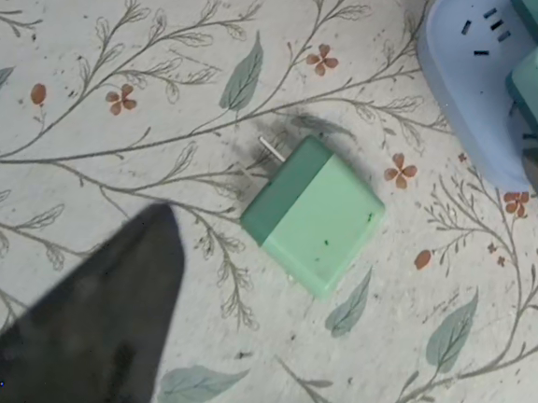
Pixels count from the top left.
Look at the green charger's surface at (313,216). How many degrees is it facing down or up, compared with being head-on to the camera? 2 degrees up
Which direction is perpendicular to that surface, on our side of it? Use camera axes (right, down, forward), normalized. (-0.02, -0.05, -1.00)
